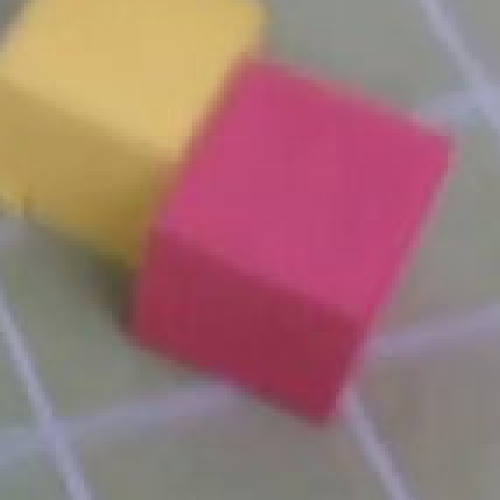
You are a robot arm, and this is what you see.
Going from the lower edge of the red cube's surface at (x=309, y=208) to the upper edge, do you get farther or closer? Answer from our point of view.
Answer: Farther.
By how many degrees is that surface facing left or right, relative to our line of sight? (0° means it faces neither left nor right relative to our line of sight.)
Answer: Right by 12°.
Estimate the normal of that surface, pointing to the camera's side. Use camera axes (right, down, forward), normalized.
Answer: x=0.15, y=-0.49, z=-0.86
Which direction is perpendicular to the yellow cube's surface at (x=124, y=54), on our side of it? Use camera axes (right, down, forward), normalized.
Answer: x=0.13, y=-0.48, z=-0.87
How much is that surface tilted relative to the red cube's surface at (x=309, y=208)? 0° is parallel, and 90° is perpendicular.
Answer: 1°.
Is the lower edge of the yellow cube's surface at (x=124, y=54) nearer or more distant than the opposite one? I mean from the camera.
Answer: Nearer.
